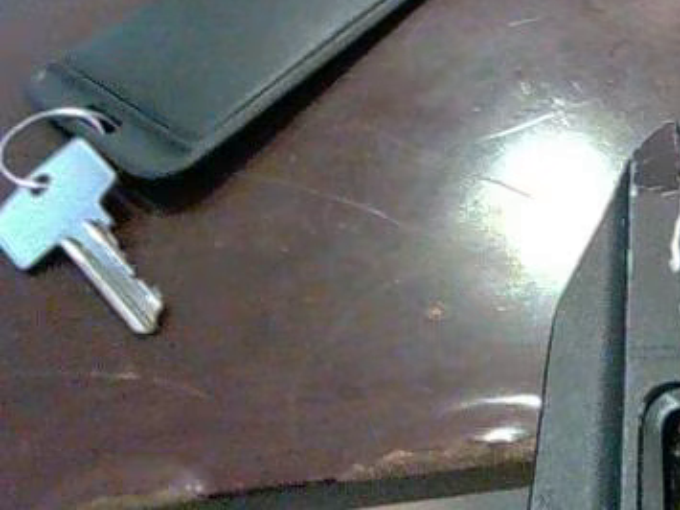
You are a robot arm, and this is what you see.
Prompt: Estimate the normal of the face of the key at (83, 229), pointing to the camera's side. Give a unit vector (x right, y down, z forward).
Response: [-0.29, -0.47, -0.84]

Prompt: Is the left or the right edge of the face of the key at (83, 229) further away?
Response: Left.

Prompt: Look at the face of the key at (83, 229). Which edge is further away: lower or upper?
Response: Upper.

